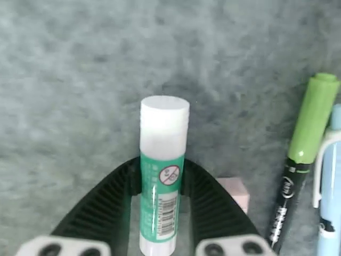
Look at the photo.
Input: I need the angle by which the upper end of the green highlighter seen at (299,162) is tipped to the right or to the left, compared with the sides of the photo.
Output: 17 degrees to the right.
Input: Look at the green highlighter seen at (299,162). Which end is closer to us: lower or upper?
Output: The upper end.
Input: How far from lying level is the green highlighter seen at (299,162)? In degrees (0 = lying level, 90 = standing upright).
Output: 3 degrees.
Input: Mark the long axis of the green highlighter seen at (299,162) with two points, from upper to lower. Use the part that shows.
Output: (327,73) and (271,250)
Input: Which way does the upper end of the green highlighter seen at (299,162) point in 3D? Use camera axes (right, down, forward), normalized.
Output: x=0.07, y=-0.92, z=-0.38
